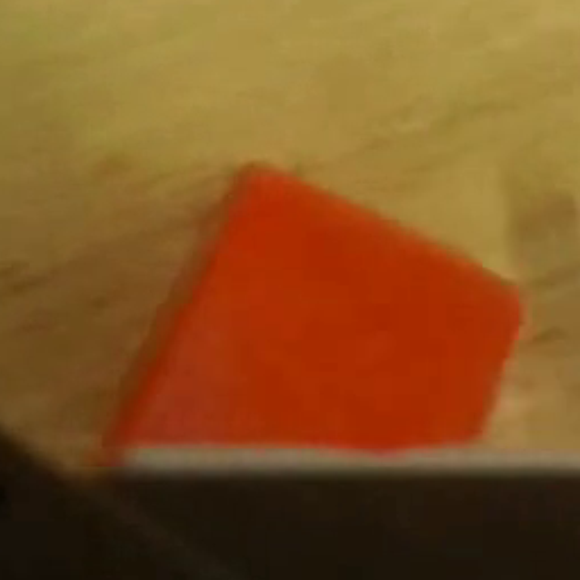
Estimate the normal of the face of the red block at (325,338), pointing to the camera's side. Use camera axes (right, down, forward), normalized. [0.25, -0.14, -0.96]
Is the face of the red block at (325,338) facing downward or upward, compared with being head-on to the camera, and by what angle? 7 degrees up
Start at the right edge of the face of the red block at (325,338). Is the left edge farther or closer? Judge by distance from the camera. closer
